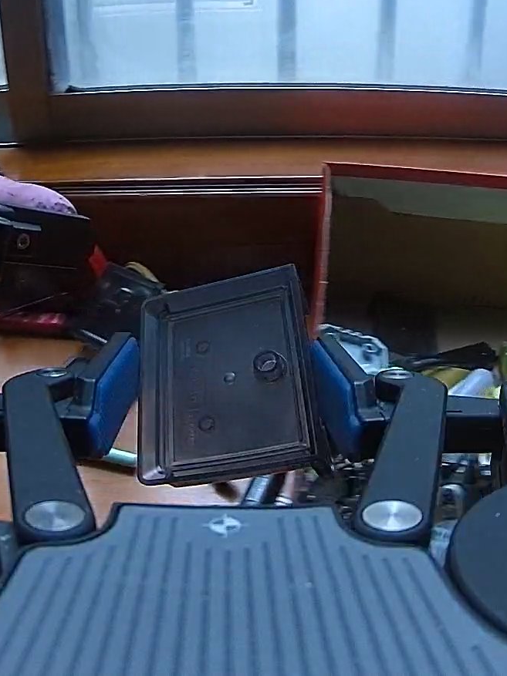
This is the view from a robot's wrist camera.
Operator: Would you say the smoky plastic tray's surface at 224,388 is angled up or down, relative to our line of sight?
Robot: Up.
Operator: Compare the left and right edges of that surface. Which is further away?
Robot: Left.
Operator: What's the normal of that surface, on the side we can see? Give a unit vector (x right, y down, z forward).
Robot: x=-0.20, y=-0.49, z=-0.85
